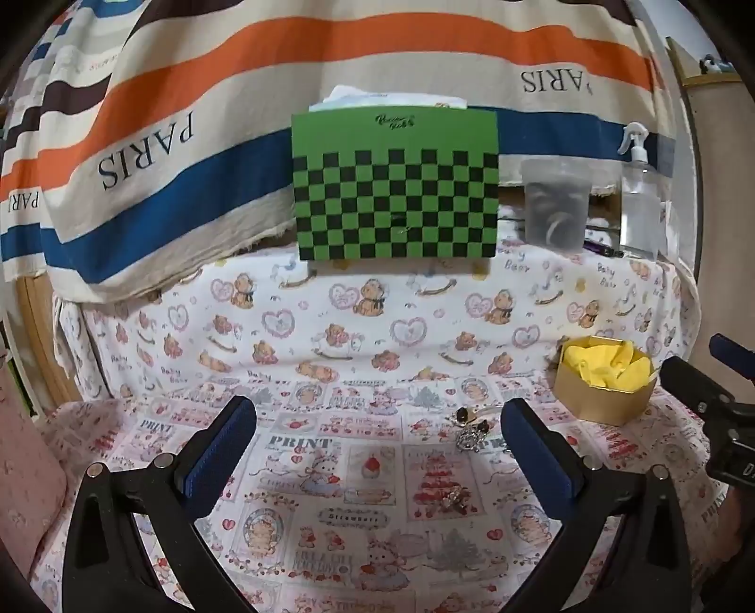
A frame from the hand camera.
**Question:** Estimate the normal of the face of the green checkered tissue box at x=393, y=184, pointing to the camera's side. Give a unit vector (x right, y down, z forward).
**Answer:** (-0.02, 0.39, -0.92)

